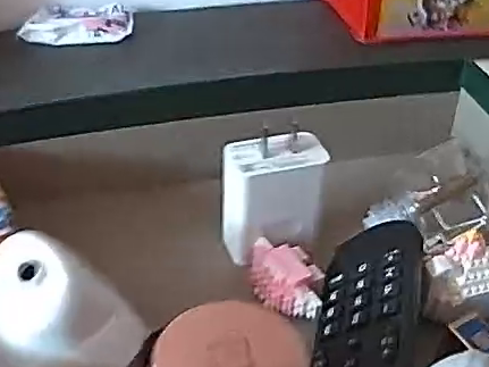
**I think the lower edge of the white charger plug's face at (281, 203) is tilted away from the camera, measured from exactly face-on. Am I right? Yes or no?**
yes

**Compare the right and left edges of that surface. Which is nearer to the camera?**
left

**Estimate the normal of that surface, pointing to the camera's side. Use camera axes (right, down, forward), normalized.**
x=0.28, y=0.52, z=-0.81

